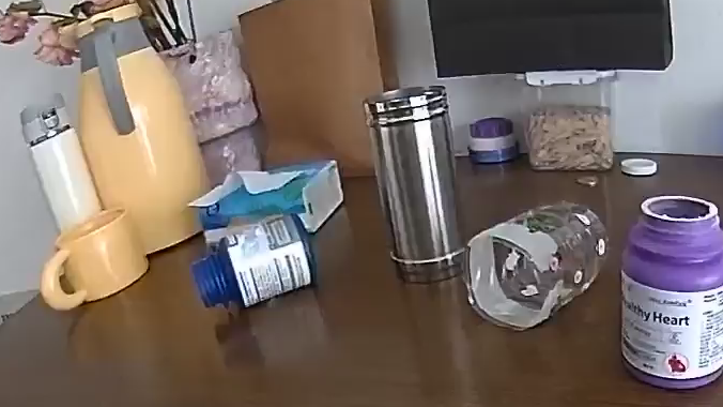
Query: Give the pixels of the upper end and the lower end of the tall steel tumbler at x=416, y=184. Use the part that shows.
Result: x=403, y=88 and x=430, y=281
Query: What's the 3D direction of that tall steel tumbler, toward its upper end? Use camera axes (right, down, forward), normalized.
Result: x=-0.18, y=-0.95, z=-0.24
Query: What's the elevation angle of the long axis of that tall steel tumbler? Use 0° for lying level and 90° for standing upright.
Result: 87°
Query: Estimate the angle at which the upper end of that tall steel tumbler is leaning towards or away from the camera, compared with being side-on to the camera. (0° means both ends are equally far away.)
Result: towards by 13°
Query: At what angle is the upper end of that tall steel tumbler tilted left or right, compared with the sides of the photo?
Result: left by 8°
